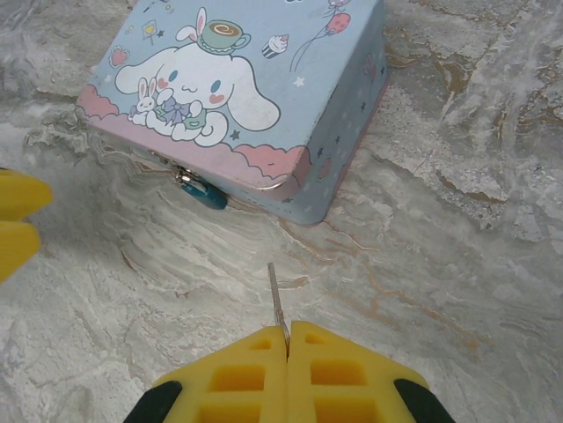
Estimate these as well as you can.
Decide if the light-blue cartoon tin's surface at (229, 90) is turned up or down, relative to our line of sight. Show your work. Normal (right, down, forward): x=-0.35, y=-0.29, z=-0.89
Result: up
